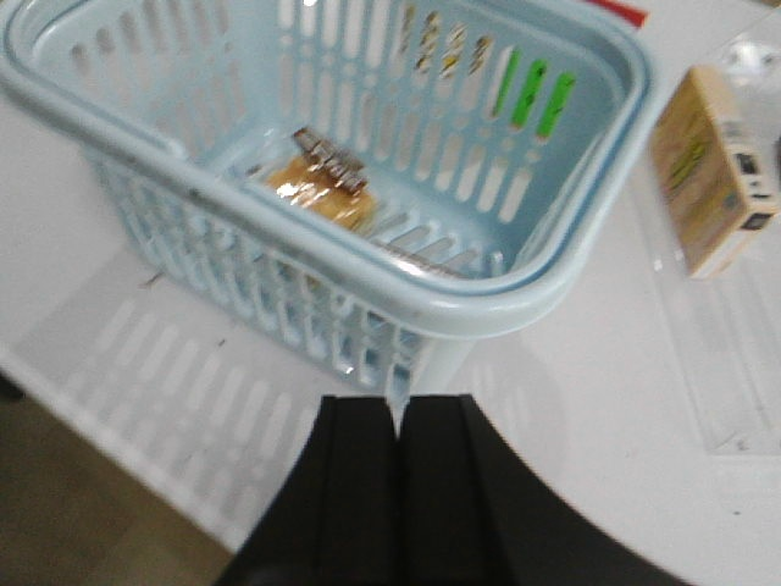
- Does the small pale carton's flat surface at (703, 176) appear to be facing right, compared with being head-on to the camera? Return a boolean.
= false
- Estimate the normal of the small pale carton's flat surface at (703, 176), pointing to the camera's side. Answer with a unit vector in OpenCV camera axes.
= x=-0.99, y=-0.07, z=-0.12
